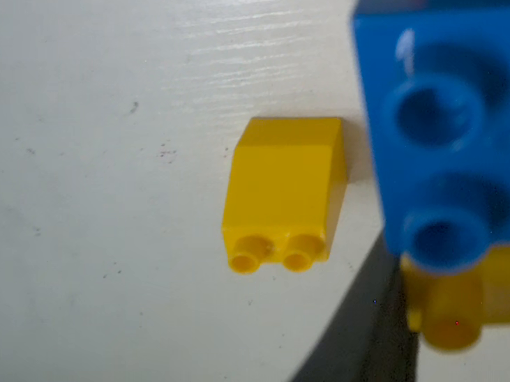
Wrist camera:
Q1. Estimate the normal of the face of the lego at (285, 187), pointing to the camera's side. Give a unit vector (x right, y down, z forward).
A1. [-0.30, -0.11, -0.95]

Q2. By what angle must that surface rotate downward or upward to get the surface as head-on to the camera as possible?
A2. Turn it 6 deg down.

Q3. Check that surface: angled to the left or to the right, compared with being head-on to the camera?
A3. Left.

